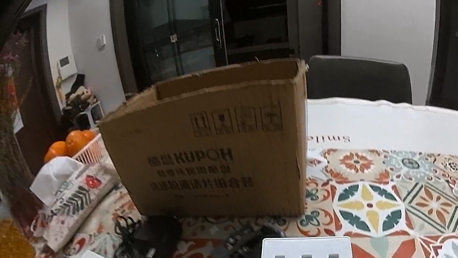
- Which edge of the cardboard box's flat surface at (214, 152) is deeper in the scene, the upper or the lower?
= Lower.
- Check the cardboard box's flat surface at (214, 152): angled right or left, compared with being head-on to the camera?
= Left.
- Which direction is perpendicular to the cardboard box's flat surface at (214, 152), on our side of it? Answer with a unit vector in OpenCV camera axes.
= x=-0.29, y=0.43, z=-0.85
